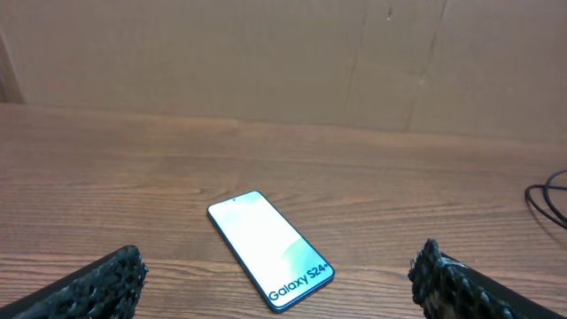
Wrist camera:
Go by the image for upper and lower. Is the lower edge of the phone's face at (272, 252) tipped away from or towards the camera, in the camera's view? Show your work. Normal (right, down, forward): x=0.07, y=-0.85, z=-0.52
Result: Towards.
